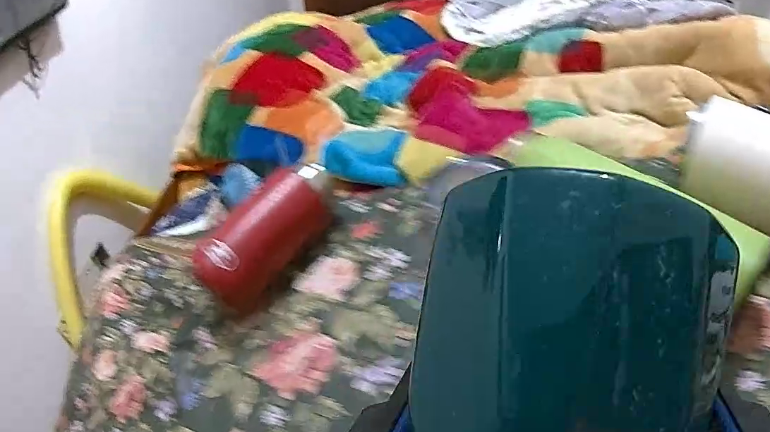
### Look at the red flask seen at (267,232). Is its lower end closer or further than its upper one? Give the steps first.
Ends: lower (211,294); upper (328,173)
Axis, upper to lower (right, down, forward): (-0.61, 0.63, -0.49)
Result: closer

